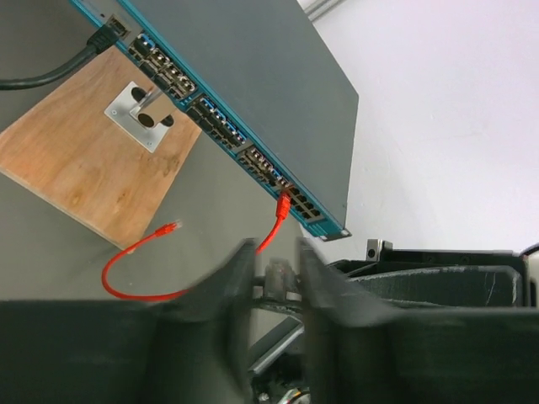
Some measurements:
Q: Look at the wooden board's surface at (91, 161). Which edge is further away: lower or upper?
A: upper
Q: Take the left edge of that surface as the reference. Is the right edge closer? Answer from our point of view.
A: no
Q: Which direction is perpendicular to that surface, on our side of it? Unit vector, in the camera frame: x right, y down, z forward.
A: [0.76, -0.30, -0.58]
